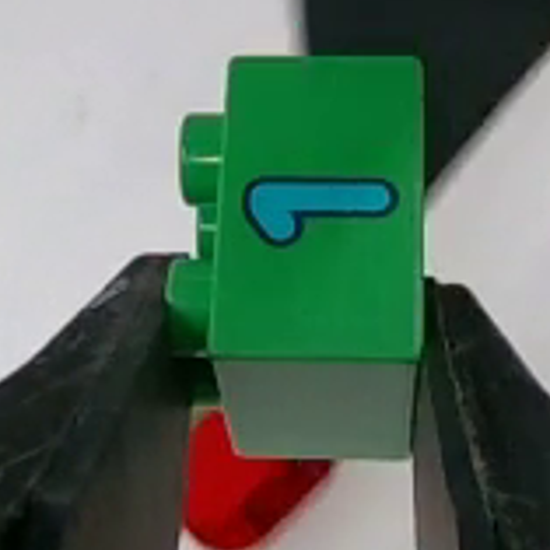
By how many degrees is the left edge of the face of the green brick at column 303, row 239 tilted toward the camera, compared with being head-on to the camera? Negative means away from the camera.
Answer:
-5
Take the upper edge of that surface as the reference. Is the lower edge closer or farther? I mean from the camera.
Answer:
closer
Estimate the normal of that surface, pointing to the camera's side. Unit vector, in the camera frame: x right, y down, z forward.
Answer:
[-0.10, -0.31, -0.95]
